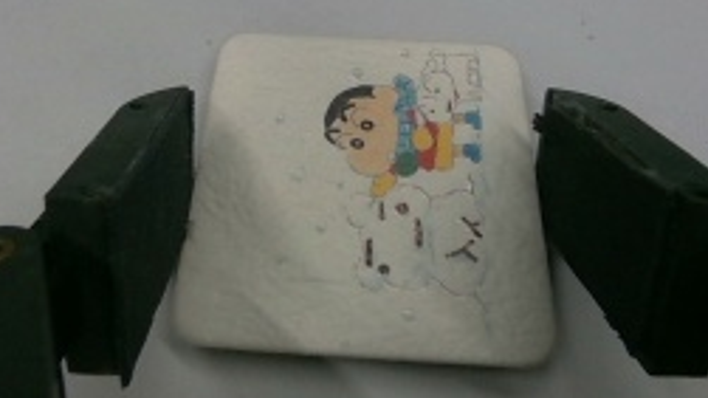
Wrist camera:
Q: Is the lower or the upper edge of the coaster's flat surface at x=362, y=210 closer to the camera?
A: The lower edge.
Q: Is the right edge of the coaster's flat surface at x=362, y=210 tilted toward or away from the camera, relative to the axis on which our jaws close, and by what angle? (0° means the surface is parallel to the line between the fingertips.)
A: Toward the camera by 2 deg.
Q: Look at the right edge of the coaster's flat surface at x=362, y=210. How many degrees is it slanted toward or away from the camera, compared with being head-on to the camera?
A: Away from the camera by 3 deg.
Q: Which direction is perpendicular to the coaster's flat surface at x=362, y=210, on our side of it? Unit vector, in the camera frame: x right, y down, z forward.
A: (0.04, -0.34, -0.94)
